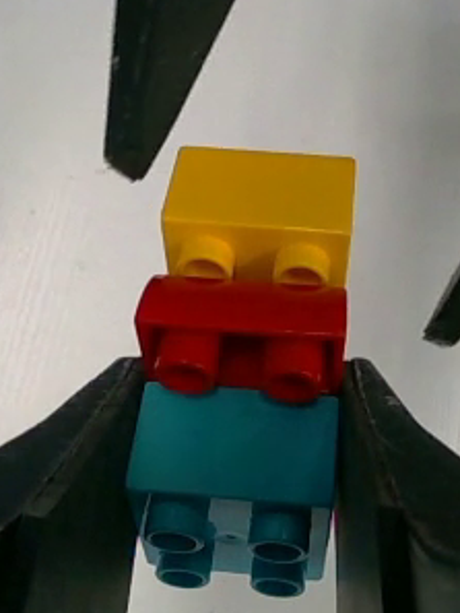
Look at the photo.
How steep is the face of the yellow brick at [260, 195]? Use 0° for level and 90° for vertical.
25°
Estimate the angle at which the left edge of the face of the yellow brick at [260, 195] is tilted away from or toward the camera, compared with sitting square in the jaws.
Away by 1°
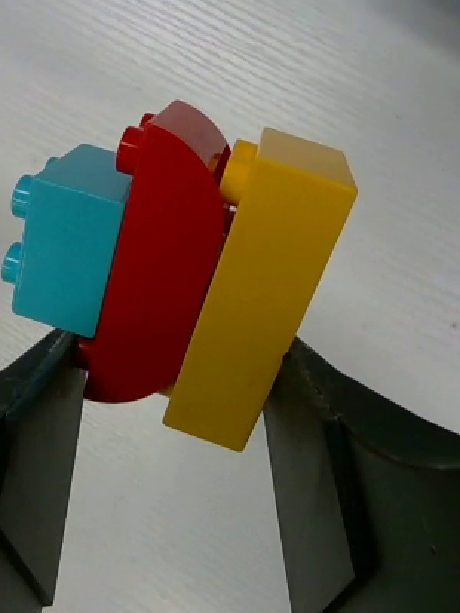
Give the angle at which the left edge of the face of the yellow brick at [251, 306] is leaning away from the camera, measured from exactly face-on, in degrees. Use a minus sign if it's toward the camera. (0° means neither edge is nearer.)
0
